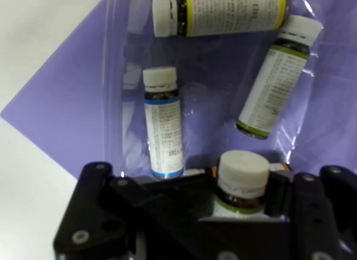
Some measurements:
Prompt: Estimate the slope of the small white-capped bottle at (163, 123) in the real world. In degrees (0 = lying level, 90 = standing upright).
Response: 1°.

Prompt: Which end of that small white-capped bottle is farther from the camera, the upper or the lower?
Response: The lower end.

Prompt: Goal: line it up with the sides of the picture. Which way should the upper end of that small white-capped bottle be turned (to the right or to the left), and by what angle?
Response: Turn it to the right by 4°.

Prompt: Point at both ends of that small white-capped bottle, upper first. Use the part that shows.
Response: (160, 66) and (167, 178)

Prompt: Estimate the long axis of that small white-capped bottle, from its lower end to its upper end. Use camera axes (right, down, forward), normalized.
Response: x=-0.05, y=-0.95, z=-0.31

